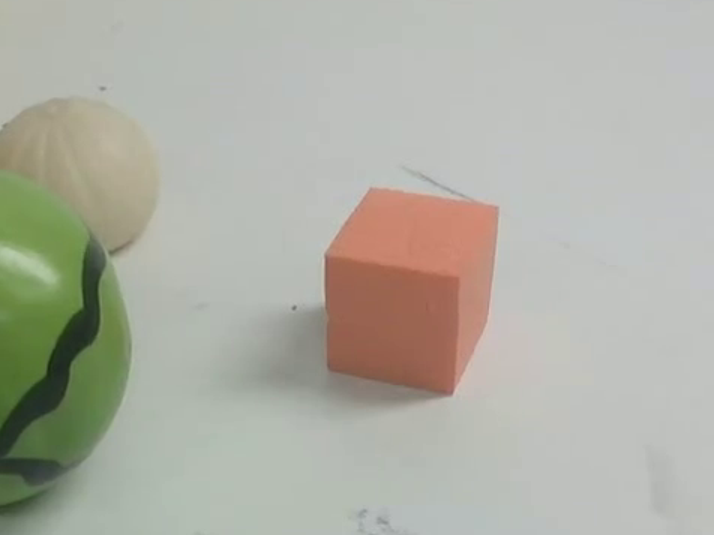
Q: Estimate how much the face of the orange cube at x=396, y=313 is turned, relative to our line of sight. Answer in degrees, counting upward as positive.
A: -33
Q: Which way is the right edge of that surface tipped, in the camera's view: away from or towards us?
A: Towards us
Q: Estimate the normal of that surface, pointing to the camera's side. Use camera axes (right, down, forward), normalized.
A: (-0.34, 0.50, -0.80)
